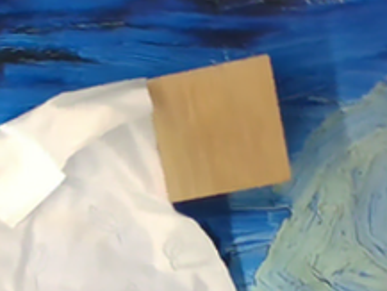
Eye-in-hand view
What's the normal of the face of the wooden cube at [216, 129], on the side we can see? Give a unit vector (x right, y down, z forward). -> [0.04, 0.07, -1.00]
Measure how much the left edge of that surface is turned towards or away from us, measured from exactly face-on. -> towards by 4 degrees
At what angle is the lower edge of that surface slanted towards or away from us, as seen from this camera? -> away by 3 degrees
